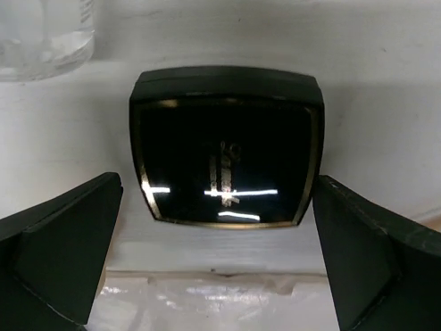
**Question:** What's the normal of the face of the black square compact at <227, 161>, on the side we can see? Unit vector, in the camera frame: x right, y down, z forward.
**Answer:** (-0.07, 0.67, -0.74)

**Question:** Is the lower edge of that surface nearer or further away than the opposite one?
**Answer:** further away

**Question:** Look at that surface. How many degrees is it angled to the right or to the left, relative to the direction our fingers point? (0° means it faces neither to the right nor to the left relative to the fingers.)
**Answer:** to the left by 3 degrees

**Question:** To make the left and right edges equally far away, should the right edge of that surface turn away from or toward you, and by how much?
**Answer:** turn it away from me by 4 degrees

